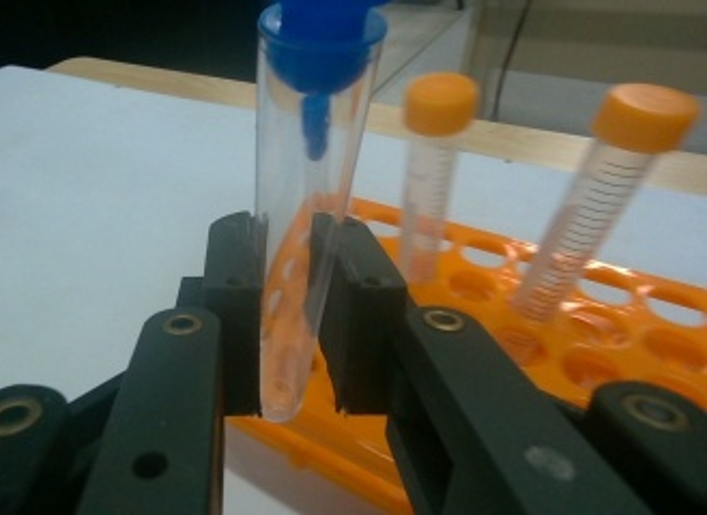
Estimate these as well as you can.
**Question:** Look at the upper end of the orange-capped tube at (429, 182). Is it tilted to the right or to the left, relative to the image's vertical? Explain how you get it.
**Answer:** Ends: upper (447, 73); lower (412, 282)
Result: To the right

